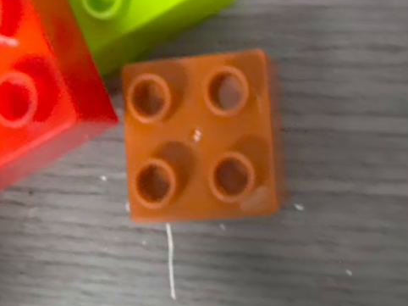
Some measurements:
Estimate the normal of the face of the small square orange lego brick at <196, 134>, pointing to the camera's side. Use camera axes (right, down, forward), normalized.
[-0.22, -0.01, -0.98]
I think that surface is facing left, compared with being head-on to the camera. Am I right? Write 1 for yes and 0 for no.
1
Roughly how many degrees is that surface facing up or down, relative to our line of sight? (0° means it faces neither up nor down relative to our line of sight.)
Up by 2 degrees.
